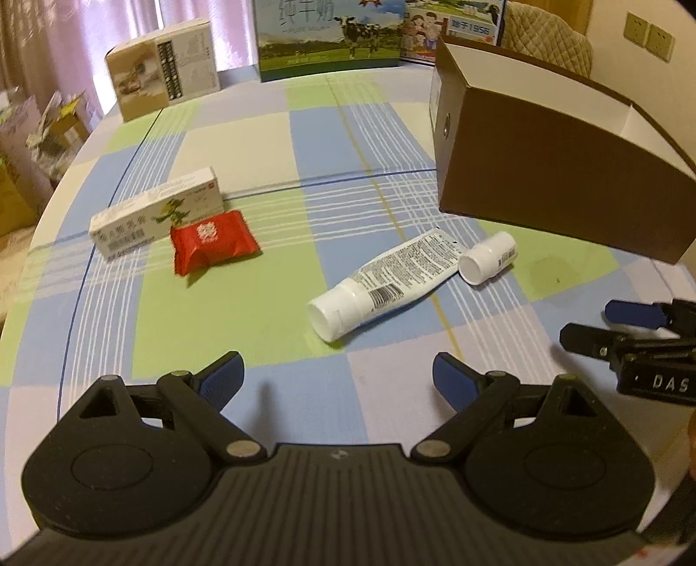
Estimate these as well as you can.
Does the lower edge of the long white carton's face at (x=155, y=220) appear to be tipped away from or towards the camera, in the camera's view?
away
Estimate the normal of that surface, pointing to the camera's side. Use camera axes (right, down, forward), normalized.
[0.51, 0.65, -0.57]
